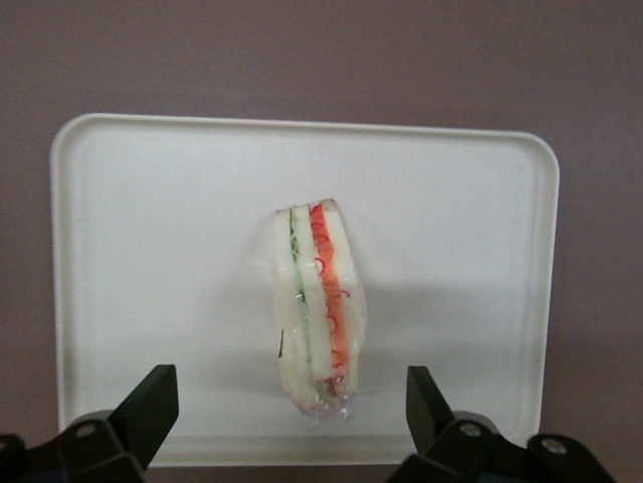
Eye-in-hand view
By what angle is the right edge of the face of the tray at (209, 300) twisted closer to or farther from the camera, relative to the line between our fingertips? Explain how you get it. Normal (right, down, forward): x=0.05, y=0.07, z=-1.00
Line between the fingertips: x=1.00, y=-0.01, z=0.00
Result: 3° farther.
